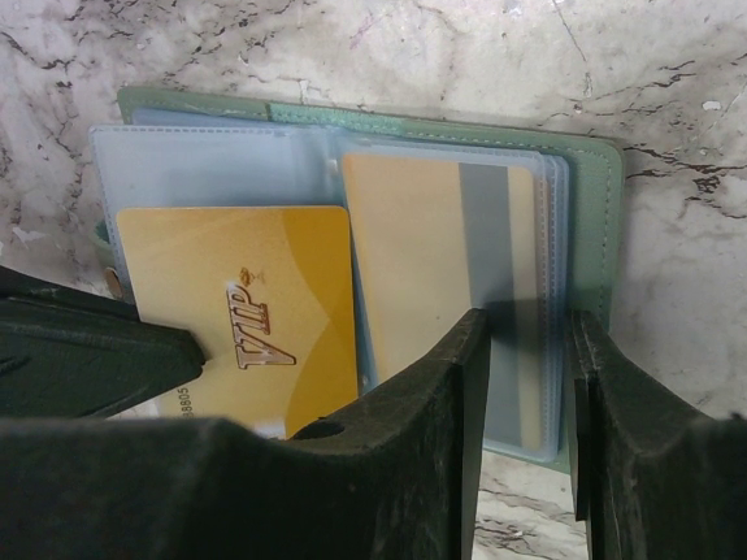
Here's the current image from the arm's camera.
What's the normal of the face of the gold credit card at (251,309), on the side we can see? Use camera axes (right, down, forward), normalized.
(-0.07, 0.45, -0.89)
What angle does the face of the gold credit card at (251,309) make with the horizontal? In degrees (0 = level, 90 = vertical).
30 degrees.
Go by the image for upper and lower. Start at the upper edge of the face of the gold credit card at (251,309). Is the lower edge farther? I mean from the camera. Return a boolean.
True
